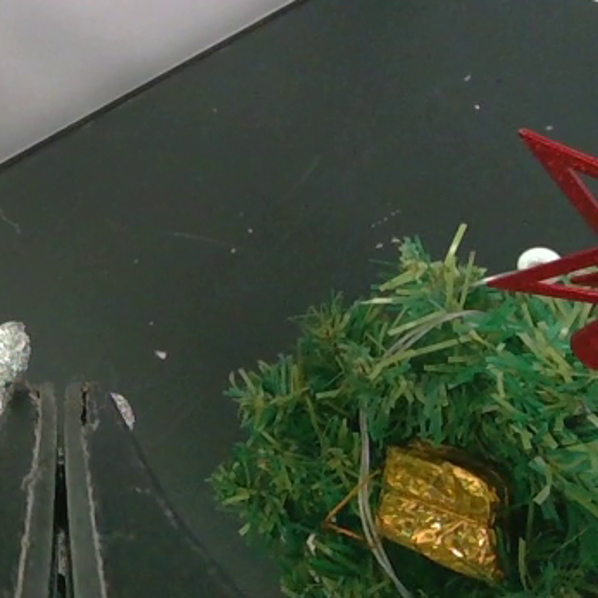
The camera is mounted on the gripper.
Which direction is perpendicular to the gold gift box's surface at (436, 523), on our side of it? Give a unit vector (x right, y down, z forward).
(-0.36, -0.09, -0.93)

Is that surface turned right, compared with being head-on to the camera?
no

